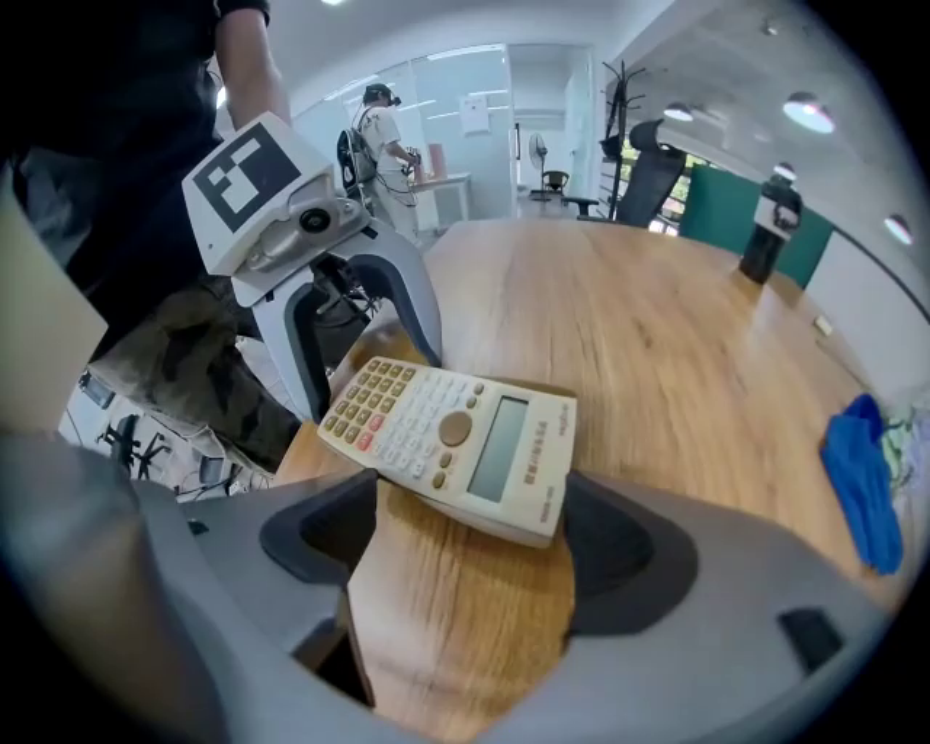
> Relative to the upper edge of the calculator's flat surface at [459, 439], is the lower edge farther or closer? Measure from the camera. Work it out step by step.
Normal (right, down, forward): x=-0.16, y=-0.62, z=-0.77
Result: Closer
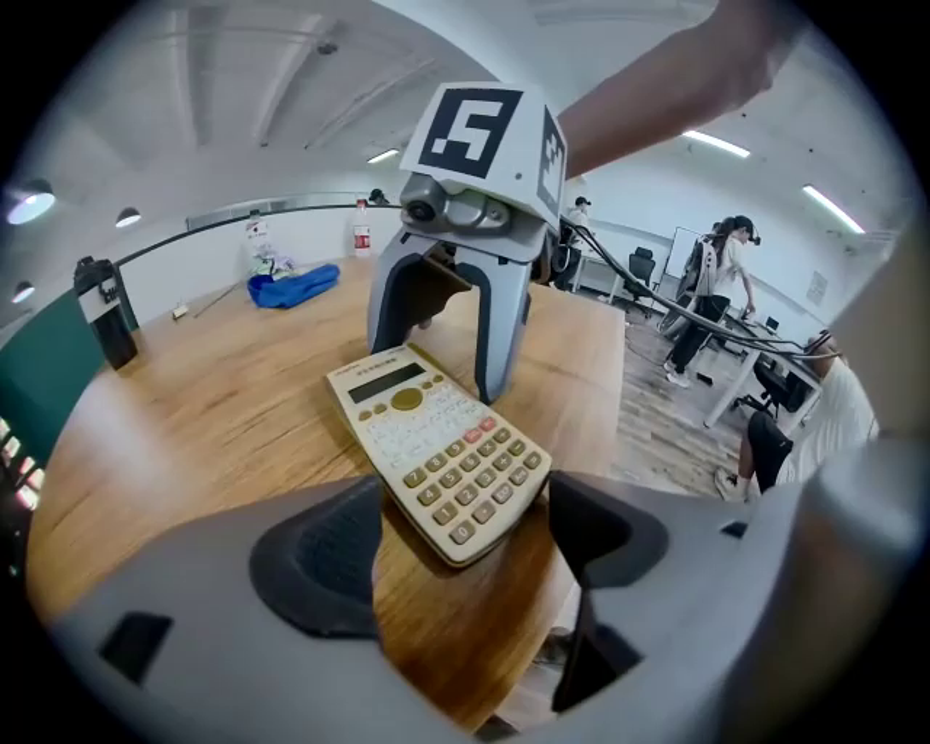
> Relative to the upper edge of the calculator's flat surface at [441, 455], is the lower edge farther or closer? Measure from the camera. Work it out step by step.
Normal (right, down, forward): x=0.06, y=-0.76, z=-0.65
Result: Closer
